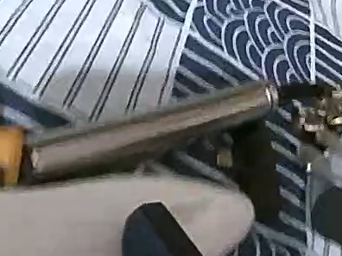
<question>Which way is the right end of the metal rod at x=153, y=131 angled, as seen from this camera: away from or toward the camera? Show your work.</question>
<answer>Ends: right x=278, y=92; left x=26, y=165
Axis, left to right (right, down, forward): x=0.74, y=-0.20, z=0.65
Result: away</answer>
